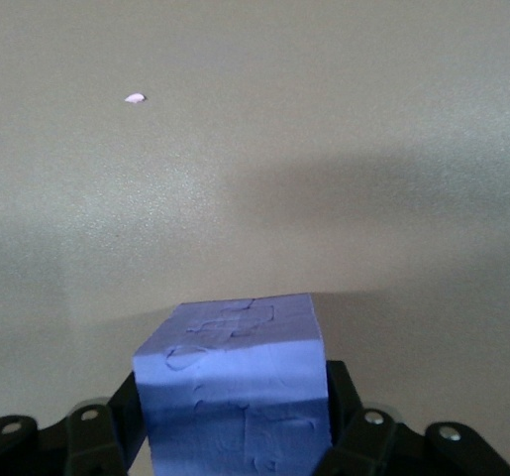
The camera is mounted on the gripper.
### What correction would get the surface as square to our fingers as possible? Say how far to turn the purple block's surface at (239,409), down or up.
turn it up by 1 degree

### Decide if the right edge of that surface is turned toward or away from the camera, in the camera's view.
toward

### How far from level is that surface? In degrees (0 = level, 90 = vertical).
1 degree

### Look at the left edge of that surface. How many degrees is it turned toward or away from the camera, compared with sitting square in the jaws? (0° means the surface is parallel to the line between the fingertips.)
away by 3 degrees

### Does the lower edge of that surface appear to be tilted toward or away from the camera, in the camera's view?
away

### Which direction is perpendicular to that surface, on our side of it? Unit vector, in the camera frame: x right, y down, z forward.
[-0.09, 0.10, -0.99]

